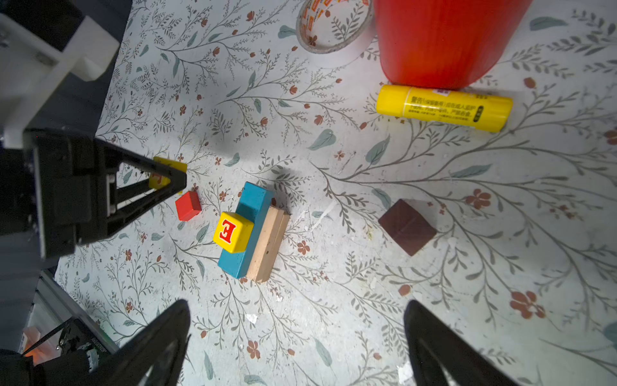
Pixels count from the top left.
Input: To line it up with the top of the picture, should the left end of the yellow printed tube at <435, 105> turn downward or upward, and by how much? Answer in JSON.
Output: {"turn": "down", "degrees": 8}
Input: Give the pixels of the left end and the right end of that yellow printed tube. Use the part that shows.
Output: <377, 97> and <509, 115>
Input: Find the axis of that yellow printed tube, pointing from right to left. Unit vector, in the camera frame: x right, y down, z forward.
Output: (-0.86, -0.31, 0.40)
